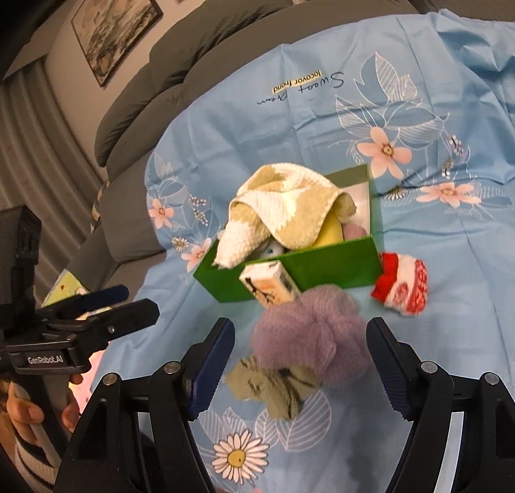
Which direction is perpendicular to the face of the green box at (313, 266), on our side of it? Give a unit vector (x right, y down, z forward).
[-0.32, 0.67, -0.67]
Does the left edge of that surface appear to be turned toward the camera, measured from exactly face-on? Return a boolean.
False
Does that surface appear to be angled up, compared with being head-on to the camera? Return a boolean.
False
